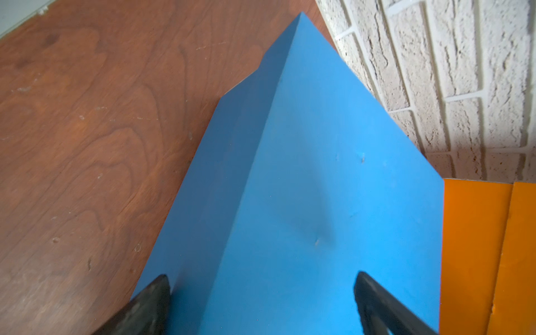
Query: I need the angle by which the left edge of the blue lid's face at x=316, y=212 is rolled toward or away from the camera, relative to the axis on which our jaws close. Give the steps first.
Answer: Normal (right, down, forward): (0.52, -0.08, -0.85)
Line between the fingertips: (1.00, 0.00, 0.02)
Result: toward the camera by 30 degrees
